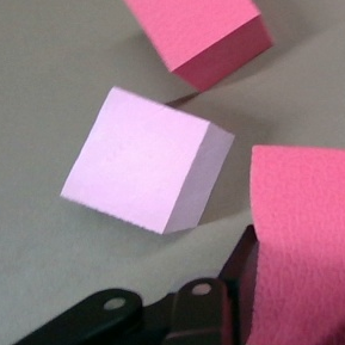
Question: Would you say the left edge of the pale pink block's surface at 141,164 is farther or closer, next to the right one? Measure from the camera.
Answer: Farther

